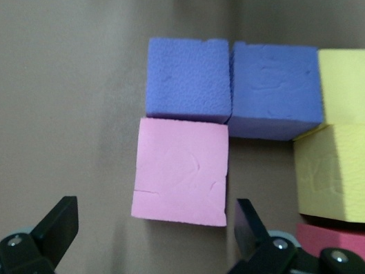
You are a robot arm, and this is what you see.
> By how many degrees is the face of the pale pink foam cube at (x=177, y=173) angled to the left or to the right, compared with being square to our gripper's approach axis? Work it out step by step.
Normal (right, down, forward): [0.04, -0.22, -0.98]
Fingers: [-0.03, -0.18, 0.98]
Result: To the right by 1 degree.
